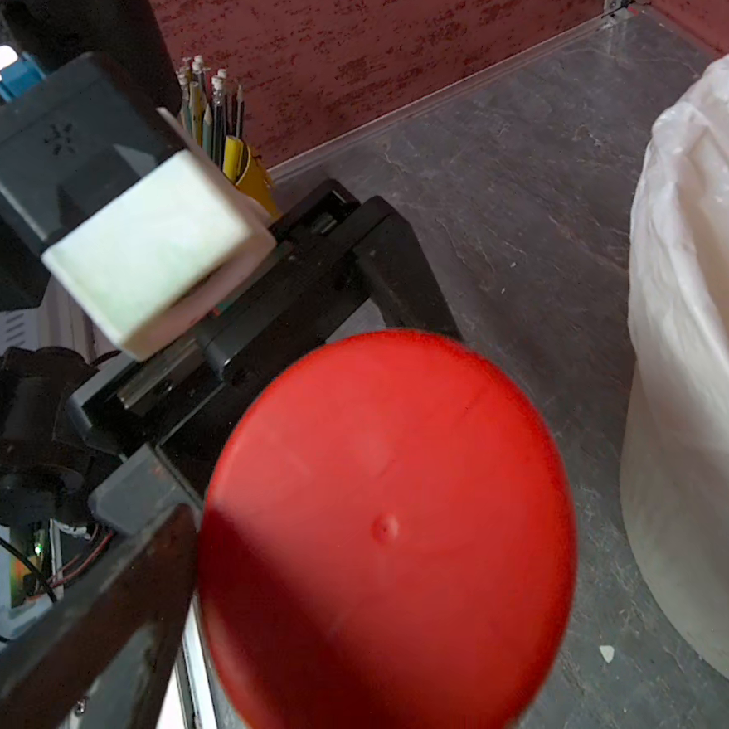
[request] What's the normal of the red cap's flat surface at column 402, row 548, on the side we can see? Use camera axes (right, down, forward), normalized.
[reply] (-0.17, -0.14, -0.98)
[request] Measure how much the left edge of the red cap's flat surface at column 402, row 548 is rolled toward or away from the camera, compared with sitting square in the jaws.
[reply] 0 degrees
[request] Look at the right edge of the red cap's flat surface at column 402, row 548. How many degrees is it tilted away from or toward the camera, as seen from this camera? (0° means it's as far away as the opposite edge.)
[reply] 6 degrees toward the camera
